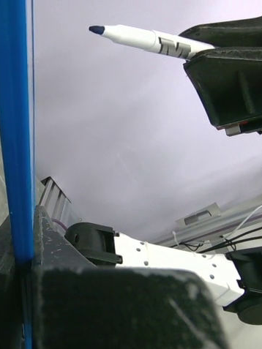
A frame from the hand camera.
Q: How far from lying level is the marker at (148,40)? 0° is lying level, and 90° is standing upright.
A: 34 degrees.
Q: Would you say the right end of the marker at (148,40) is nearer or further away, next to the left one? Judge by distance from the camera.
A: Further away.
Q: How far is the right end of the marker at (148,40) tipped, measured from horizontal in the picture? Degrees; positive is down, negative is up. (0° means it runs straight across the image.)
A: 12
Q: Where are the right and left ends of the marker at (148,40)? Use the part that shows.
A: (212,53) and (88,28)
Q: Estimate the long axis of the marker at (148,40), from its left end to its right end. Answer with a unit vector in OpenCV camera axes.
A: x=0.76, y=-0.04, z=0.65
